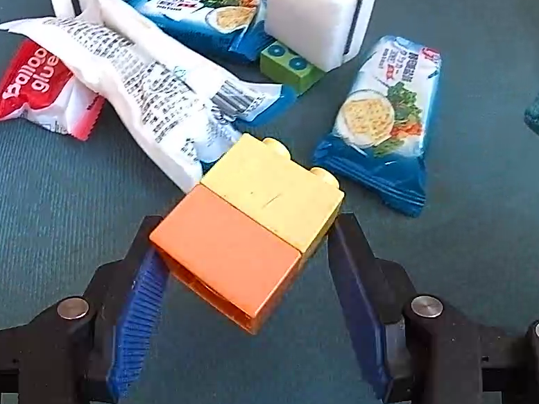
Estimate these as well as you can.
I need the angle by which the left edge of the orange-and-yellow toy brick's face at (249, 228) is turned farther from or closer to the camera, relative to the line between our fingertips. 0°
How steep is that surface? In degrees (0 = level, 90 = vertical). 5°
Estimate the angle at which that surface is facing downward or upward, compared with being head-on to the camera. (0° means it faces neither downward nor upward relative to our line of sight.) 21° upward
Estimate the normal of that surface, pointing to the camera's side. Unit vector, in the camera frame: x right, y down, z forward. [0.05, -0.42, -0.91]
